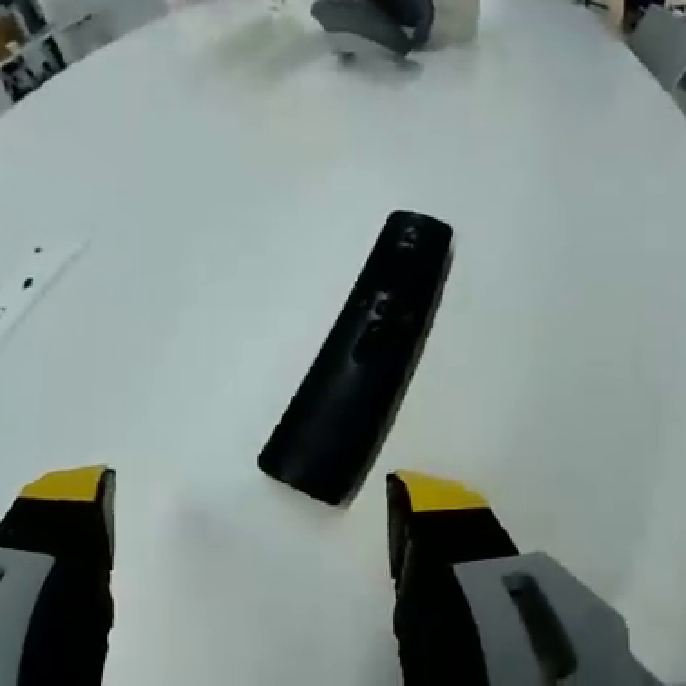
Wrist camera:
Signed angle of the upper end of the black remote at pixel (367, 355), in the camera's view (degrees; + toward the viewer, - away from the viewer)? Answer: -27
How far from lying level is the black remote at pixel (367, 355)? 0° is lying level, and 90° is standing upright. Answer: 2°.
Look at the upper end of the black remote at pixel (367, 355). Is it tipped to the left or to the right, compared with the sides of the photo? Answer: Right.
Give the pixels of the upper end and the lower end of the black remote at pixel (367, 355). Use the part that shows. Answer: (424, 214) and (297, 490)
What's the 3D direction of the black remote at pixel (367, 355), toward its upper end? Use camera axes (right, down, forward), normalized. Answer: x=0.41, y=-0.83, z=0.39
